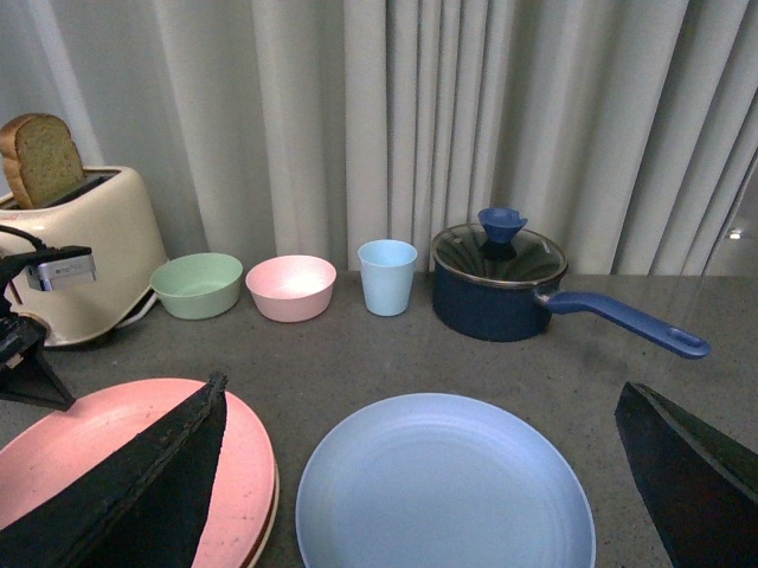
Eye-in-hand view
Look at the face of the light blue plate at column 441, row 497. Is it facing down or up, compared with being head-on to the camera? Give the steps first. Normal (right, down, forward): (0.00, -0.86, -0.52)
Result: Up
